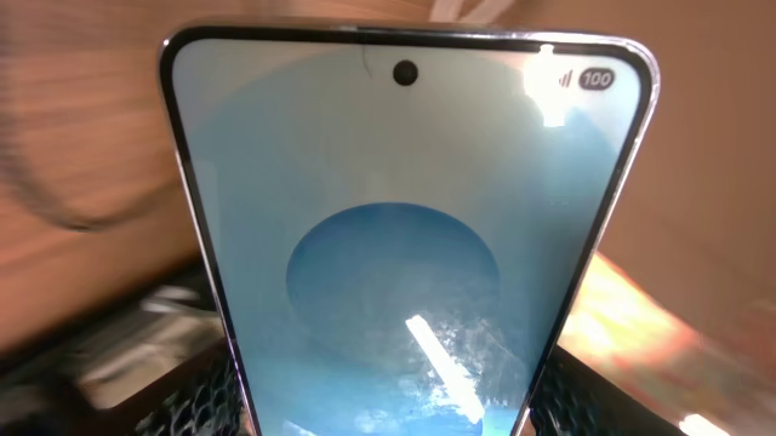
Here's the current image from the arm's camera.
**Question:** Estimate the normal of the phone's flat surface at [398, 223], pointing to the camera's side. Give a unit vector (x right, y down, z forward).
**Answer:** [-0.02, 0.47, -0.88]

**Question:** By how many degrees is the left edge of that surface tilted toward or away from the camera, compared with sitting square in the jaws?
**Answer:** 1° away from the camera

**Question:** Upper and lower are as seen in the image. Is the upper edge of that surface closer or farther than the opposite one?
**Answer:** closer

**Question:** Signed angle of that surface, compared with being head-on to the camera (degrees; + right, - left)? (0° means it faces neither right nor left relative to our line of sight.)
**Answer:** 0

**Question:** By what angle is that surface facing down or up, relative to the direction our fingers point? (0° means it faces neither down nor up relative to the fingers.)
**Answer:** 2° down

